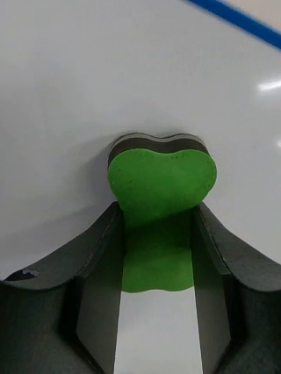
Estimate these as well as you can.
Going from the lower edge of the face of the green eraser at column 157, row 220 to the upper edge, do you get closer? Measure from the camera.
Yes.

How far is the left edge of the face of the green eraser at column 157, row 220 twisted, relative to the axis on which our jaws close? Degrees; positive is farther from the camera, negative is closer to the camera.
-4

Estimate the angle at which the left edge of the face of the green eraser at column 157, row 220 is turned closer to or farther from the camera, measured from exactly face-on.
Closer to the camera by 3 deg.

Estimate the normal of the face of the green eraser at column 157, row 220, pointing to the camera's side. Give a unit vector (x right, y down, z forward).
x=0.00, y=0.52, z=-0.86

